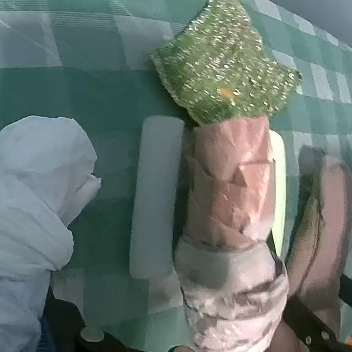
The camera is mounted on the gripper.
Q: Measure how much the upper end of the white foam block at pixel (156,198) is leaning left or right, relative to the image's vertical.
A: right by 5 deg
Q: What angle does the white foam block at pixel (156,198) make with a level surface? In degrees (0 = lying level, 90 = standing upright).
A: 1 deg
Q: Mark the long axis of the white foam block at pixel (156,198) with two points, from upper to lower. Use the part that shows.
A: (160,116) and (144,279)
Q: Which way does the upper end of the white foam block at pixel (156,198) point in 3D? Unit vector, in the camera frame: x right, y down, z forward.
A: (0.08, -1.00, 0.06)
